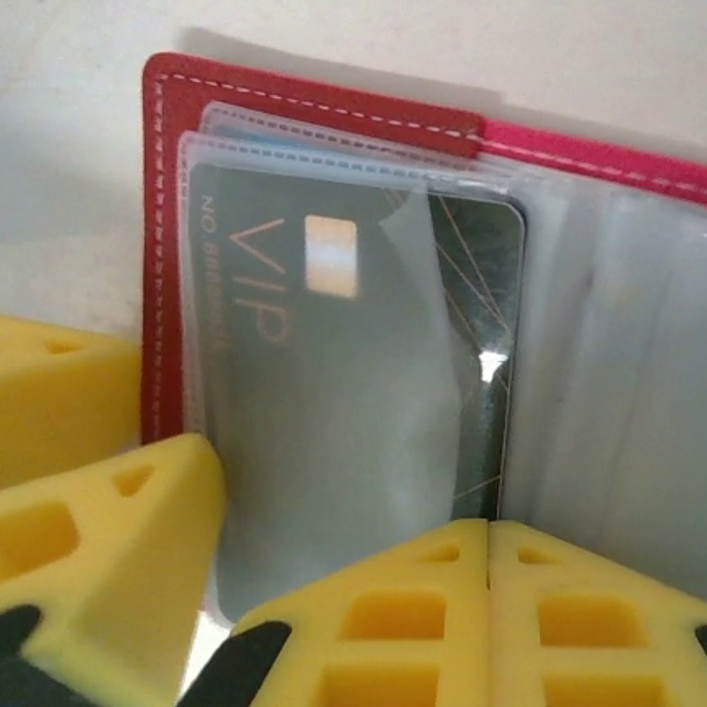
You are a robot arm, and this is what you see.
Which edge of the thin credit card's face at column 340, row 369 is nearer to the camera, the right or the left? Right
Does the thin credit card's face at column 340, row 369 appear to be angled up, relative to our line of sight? No
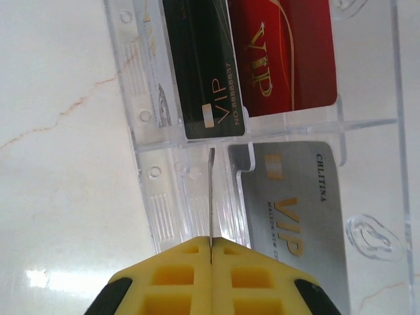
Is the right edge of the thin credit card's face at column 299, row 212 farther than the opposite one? No
